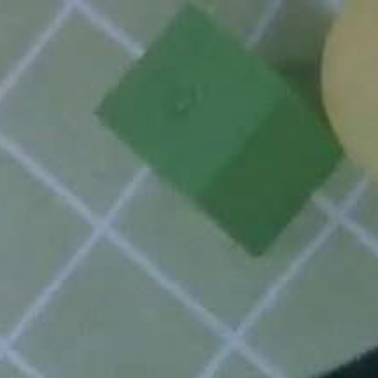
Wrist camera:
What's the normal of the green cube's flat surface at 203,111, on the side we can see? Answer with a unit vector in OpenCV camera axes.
x=-0.42, y=-0.40, z=-0.82
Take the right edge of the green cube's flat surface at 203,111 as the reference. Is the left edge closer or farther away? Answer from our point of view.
Farther away
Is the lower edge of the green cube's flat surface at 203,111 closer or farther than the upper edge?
Closer
